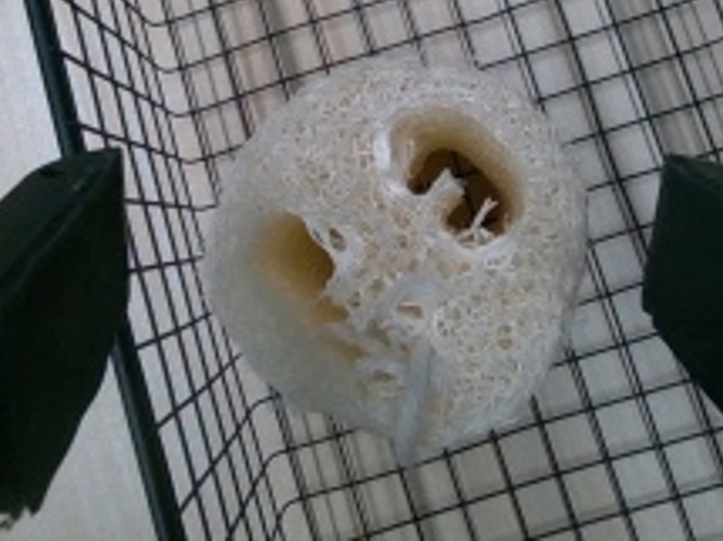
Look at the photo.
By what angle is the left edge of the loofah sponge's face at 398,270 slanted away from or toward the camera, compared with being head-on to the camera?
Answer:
5 degrees away from the camera
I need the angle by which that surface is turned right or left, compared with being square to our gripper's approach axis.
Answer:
14 degrees left
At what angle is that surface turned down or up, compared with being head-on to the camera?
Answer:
6 degrees up
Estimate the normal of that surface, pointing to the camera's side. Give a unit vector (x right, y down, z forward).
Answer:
[-0.13, -0.11, -0.98]
